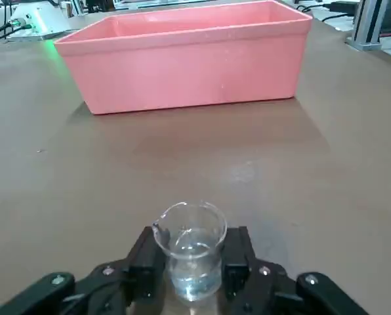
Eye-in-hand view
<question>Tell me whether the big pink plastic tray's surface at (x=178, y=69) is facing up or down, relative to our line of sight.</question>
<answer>down</answer>
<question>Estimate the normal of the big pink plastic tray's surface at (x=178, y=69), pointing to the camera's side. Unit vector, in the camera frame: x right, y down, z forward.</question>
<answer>[-0.02, 0.67, -0.74]</answer>
